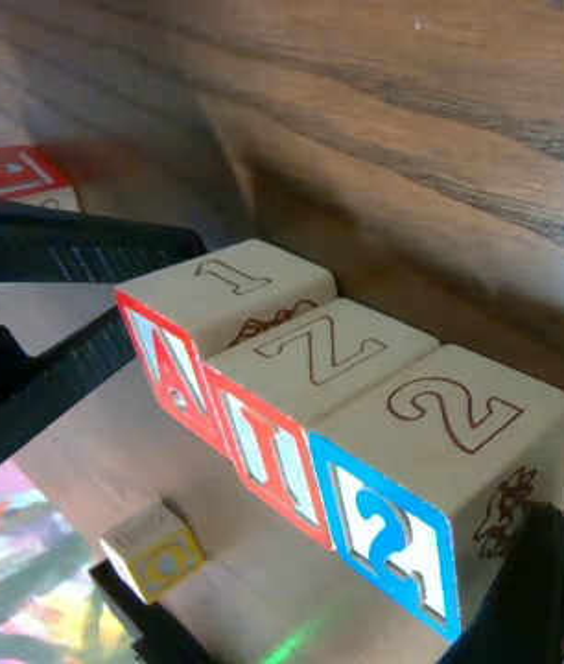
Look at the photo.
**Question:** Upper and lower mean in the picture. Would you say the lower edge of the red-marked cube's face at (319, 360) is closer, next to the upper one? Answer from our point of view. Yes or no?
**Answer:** yes

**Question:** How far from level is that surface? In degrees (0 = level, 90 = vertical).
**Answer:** 89°

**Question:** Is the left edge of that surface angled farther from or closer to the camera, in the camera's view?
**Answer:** farther

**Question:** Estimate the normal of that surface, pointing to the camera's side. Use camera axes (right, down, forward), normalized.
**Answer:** (-0.20, -0.84, -0.50)

